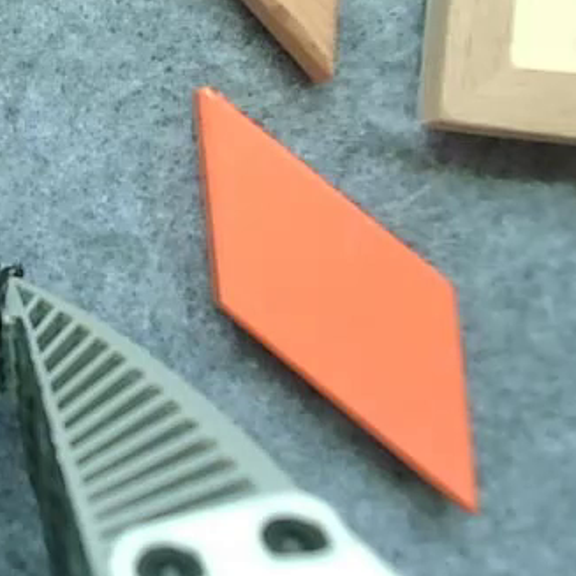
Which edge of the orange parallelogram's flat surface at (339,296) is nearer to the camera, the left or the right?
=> the left edge
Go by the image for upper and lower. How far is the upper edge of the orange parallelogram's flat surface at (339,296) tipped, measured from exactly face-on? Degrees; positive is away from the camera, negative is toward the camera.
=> -5
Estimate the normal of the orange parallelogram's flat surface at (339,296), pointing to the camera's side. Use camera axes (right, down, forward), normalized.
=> (0.26, 0.07, -0.96)
